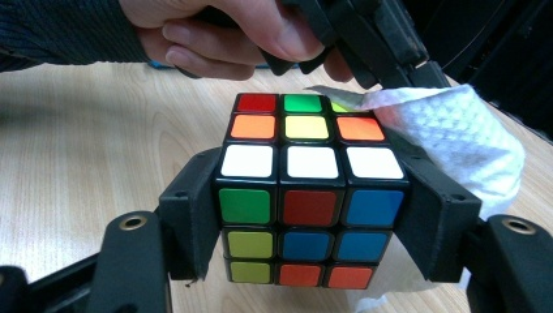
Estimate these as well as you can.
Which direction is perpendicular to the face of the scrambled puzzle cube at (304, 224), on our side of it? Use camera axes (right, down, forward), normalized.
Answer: (-0.01, 0.58, -0.81)
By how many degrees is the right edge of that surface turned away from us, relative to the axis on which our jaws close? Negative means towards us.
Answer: -1
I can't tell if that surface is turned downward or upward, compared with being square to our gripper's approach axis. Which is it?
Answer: Downward.
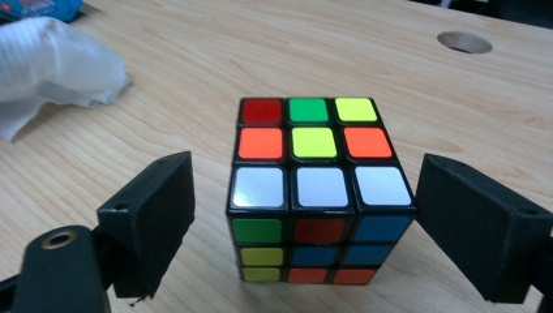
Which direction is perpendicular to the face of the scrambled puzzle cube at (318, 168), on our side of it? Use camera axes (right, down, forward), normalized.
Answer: (0.03, -0.63, -0.78)
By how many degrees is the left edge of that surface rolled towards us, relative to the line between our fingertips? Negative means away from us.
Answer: 1
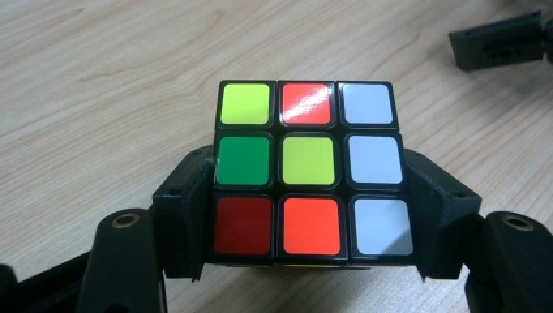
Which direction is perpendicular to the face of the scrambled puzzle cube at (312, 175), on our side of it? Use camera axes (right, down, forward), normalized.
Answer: (-0.02, -0.37, -0.93)
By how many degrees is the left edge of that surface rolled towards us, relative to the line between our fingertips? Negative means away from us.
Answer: -1
